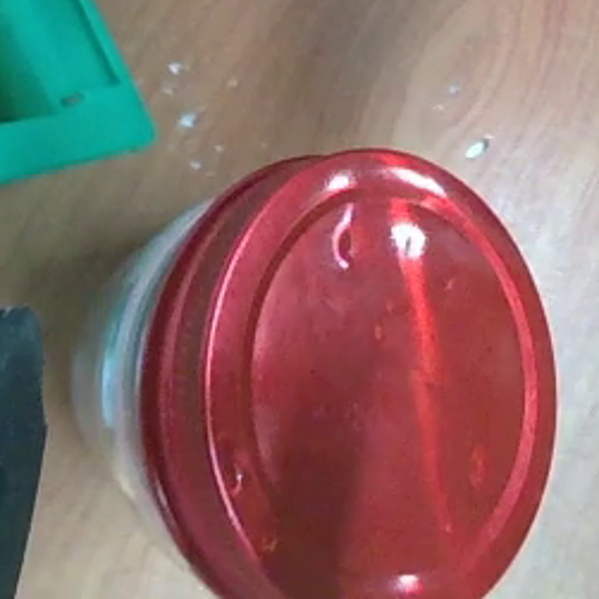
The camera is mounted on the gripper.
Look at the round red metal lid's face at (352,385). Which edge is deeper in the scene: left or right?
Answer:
right
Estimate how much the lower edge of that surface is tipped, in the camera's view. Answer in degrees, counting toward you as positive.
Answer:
0
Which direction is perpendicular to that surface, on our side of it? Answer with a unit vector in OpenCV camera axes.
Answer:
(0.49, -0.07, -0.87)
